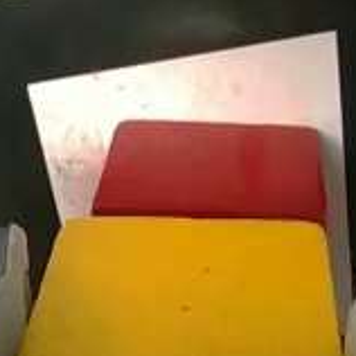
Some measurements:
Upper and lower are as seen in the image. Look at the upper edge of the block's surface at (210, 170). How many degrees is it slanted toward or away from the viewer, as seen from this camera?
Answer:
64 degrees away.
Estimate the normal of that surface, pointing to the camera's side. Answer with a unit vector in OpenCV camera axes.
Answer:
[0.03, -0.90, -0.44]
